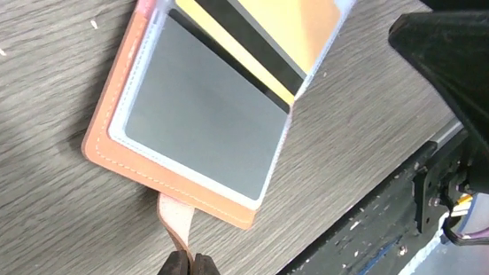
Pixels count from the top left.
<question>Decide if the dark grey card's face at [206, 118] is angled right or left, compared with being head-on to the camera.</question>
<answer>Right</answer>
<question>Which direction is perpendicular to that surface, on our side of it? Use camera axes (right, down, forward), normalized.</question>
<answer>(0.70, 0.11, -0.70)</answer>
